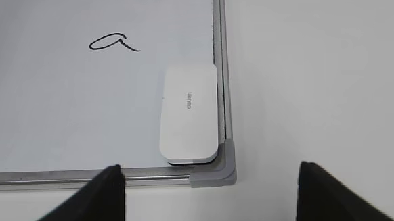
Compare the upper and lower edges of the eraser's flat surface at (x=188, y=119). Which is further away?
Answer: upper
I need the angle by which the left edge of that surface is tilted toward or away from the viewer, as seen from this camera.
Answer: 9 deg away
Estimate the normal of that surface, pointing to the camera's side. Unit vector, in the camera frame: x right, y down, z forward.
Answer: [-0.11, -0.56, -0.82]
